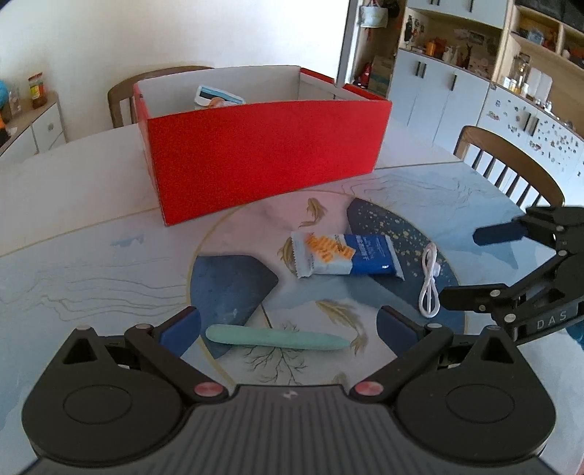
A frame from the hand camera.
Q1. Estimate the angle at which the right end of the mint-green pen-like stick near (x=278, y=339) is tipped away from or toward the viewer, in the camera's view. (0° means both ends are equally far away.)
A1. Away from the viewer by 2 deg

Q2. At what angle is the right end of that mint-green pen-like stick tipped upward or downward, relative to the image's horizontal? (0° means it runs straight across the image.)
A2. Downward by 5 deg

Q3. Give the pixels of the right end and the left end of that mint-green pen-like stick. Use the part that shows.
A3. (x=350, y=343) and (x=205, y=331)

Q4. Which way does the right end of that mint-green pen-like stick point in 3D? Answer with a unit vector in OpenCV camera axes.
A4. [0.99, 0.10, 0.05]

